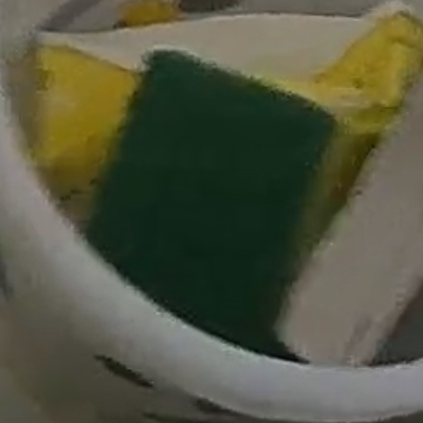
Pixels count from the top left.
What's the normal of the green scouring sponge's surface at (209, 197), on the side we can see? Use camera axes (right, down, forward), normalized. x=-0.23, y=0.10, z=-0.97
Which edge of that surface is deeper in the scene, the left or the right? left
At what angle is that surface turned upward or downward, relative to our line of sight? down by 5 degrees
